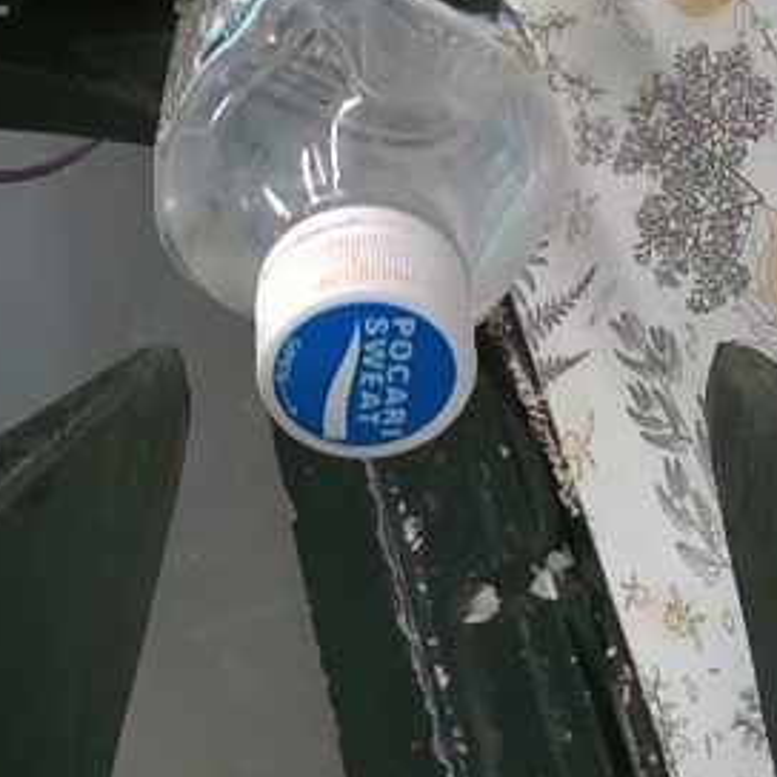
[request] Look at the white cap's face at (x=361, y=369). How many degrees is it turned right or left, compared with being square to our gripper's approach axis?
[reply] 6° right.
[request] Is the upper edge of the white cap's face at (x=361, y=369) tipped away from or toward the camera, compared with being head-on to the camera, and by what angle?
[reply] 35° toward.
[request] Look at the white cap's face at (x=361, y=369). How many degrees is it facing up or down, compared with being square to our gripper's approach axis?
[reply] 22° up.
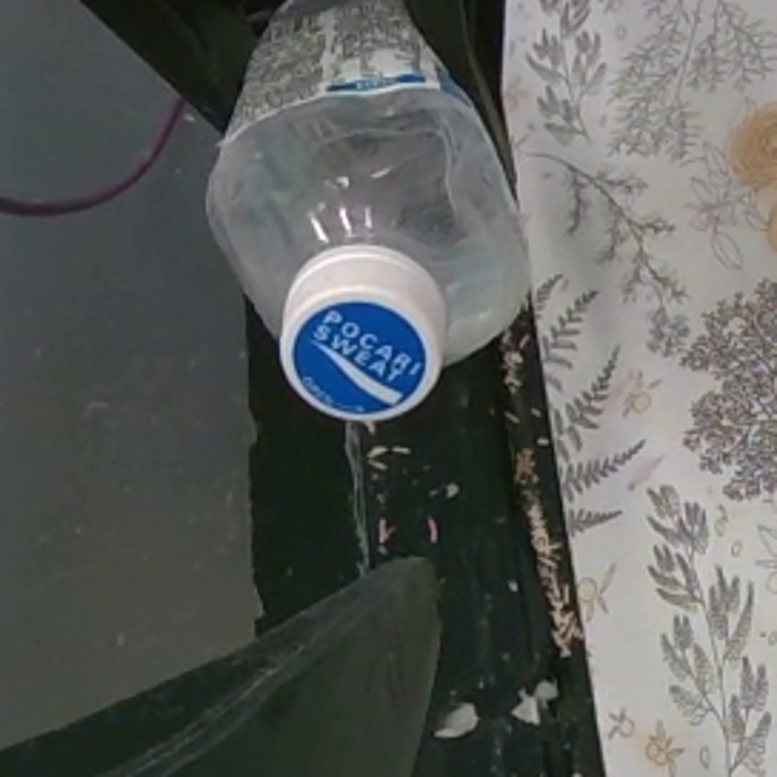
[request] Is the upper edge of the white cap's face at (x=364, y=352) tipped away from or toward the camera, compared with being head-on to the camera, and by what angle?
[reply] 24° toward.
